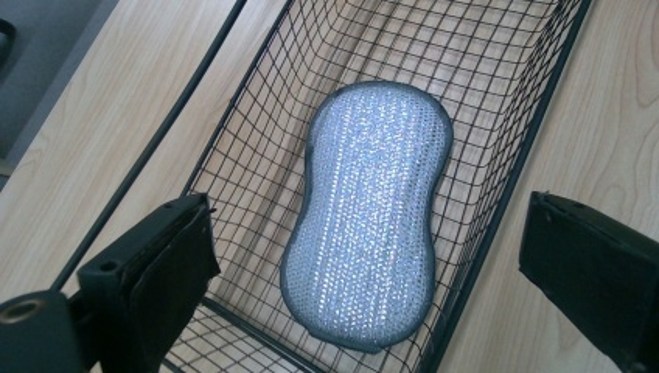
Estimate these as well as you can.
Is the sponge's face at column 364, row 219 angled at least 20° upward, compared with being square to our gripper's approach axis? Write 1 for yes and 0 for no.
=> 1
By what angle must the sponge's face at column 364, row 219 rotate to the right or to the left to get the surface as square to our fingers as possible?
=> turn it right by 12°
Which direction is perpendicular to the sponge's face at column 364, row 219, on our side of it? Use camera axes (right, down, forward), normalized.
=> (-0.19, -0.21, -0.96)
